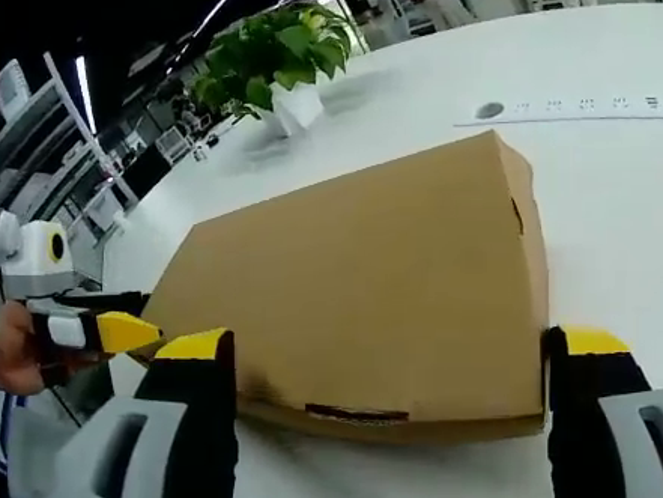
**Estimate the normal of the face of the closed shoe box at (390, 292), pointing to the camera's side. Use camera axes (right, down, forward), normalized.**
(-0.52, -0.63, -0.58)

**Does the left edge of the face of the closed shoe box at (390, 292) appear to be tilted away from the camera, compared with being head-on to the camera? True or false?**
true

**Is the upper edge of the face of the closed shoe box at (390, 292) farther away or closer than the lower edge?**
farther away

